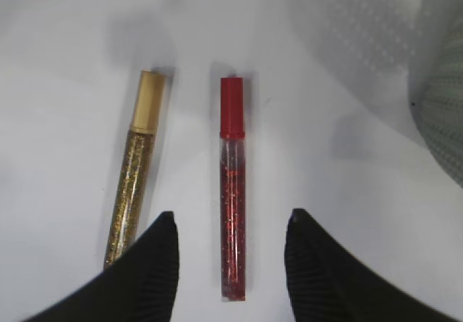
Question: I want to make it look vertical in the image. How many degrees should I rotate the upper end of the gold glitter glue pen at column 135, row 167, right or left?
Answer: Turn it left by 11 deg.

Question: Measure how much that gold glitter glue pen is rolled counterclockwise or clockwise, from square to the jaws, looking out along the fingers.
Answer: Clockwise by 14 deg.

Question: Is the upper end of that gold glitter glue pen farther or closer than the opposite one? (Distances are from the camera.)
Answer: Closer.

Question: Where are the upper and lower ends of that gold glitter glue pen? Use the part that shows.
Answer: column 154, row 72 and column 114, row 269

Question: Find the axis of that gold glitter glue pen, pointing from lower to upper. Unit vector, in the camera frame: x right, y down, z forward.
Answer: (0.23, -0.95, -0.20)

